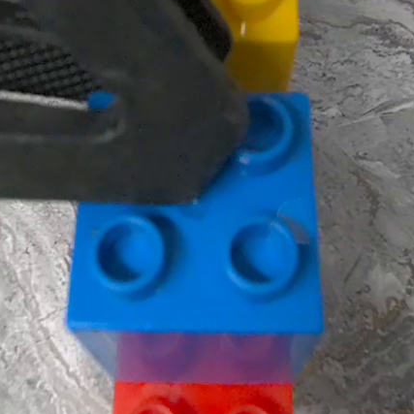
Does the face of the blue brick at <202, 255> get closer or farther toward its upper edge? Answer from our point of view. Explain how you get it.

Normal (right, down, forward): [0.04, -0.36, -0.93]
Result: Farther.

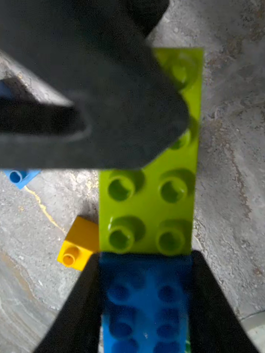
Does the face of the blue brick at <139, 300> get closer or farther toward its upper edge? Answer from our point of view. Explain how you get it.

Normal (right, down, forward): [-0.03, 0.37, -0.93]
Result: Closer.

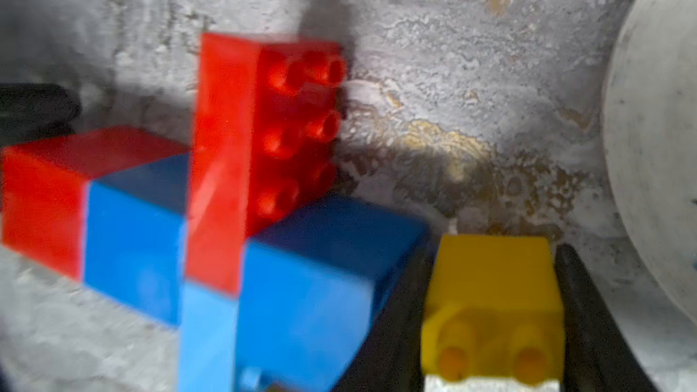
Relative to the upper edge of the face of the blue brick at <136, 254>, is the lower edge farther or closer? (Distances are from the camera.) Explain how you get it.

Normal (right, down, forward): [-0.54, 0.34, -0.77]
Result: Farther.

